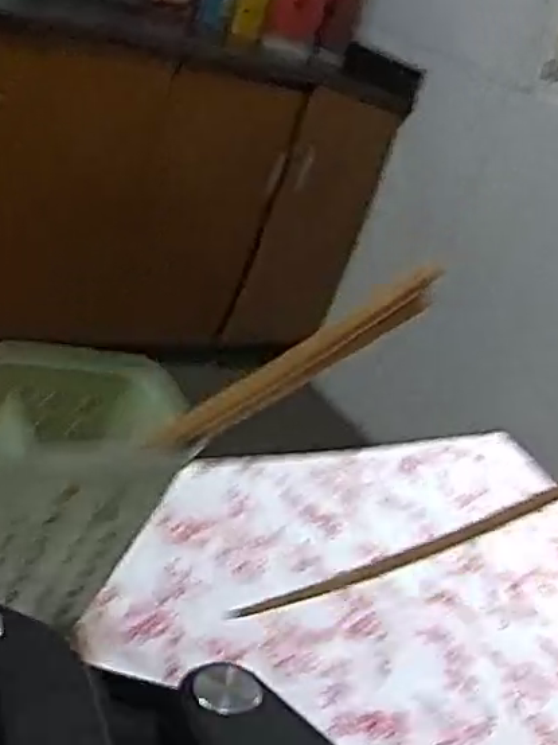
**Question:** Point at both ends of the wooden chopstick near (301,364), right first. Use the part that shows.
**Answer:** (442,270) and (153,450)

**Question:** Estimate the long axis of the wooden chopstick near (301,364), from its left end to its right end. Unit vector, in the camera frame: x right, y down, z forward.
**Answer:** [0.84, -0.47, -0.28]

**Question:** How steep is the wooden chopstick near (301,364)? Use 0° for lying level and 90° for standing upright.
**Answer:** 59°

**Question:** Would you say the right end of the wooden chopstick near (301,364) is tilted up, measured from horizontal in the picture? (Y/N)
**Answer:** Y

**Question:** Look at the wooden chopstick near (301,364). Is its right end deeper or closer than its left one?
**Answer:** closer

